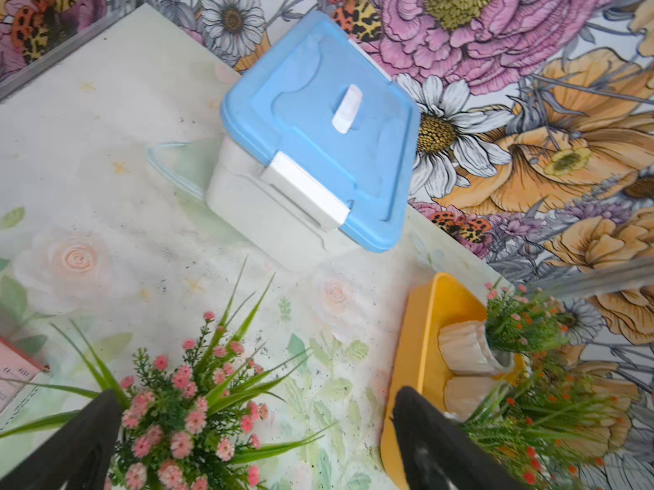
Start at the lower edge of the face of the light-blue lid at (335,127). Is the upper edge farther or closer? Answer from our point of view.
Farther.
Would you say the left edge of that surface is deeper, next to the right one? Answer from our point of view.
No.
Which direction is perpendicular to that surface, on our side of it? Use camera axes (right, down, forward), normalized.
x=0.61, y=-0.40, z=-0.68
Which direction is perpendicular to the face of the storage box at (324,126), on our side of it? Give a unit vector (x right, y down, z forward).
x=0.61, y=-0.40, z=-0.68
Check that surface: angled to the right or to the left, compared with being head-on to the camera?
Right.
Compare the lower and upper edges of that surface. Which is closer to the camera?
Lower.
